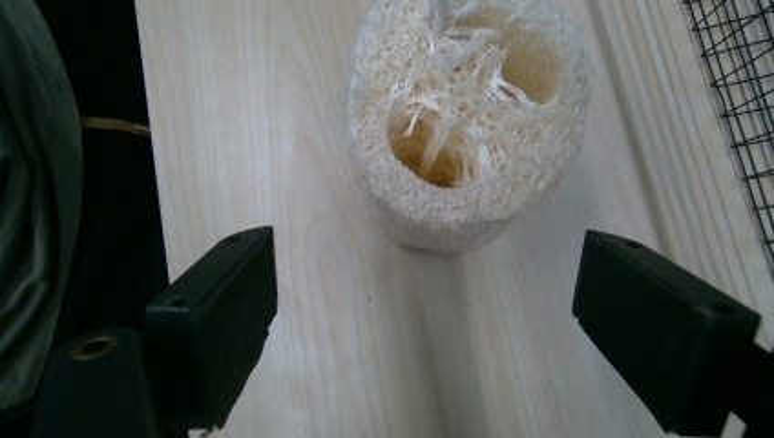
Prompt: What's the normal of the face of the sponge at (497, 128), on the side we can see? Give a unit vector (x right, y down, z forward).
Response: x=0.03, y=0.04, z=-1.00

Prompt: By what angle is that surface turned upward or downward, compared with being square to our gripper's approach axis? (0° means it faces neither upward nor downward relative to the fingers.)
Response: Up by 16°

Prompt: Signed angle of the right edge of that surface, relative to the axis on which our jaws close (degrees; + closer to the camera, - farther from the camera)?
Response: -1

